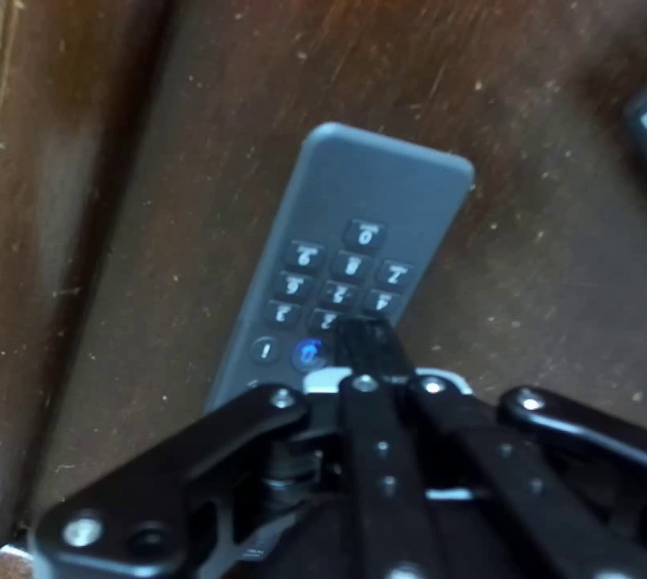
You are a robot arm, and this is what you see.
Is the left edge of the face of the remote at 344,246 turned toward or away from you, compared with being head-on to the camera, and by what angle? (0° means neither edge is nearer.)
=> 5° toward.
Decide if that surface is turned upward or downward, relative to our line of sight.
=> Down.
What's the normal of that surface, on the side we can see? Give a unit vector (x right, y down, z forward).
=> [0.05, 0.52, -0.85]
